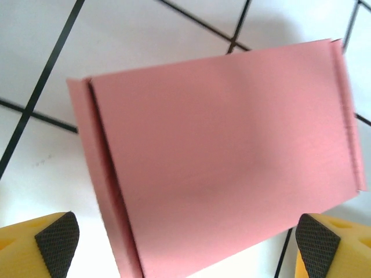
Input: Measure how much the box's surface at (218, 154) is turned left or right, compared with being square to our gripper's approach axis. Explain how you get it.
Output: Normal (right, down, forward): [0.30, -0.01, -0.95]
Fingers: [0.00, -0.44, 0.90]
Result: 20 deg right.
